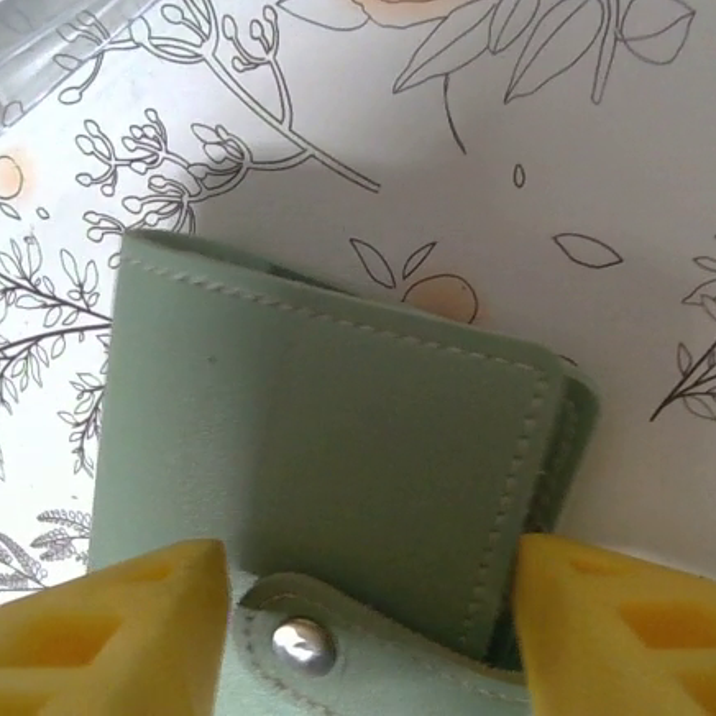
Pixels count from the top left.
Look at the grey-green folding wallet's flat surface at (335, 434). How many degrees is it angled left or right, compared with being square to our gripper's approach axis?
18 degrees left
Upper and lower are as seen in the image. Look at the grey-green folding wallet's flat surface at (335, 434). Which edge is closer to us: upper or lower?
Upper
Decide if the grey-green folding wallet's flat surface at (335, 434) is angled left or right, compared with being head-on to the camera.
Left
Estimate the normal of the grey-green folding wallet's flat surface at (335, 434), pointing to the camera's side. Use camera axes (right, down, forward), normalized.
x=-0.30, y=0.23, z=-0.93
